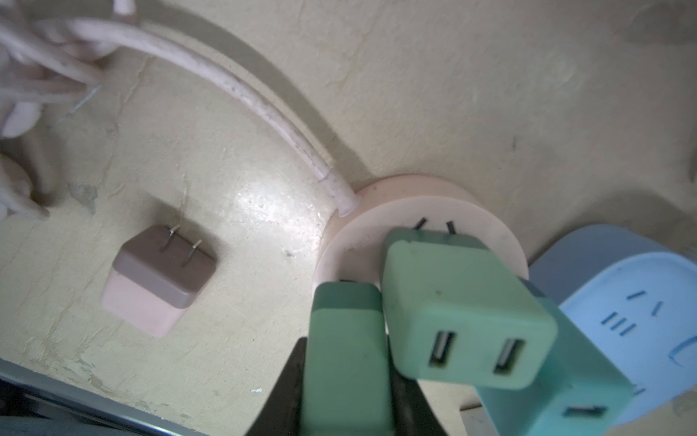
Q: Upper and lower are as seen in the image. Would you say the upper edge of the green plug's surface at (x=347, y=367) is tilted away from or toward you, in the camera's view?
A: Away.
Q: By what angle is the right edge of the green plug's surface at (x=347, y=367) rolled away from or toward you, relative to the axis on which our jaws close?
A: 0 degrees.
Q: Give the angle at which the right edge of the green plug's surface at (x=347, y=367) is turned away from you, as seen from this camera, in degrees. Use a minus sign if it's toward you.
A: 1
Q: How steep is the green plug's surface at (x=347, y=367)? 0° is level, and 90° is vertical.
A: 81 degrees.
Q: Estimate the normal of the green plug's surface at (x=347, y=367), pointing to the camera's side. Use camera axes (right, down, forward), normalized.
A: [0.02, -0.82, -0.57]
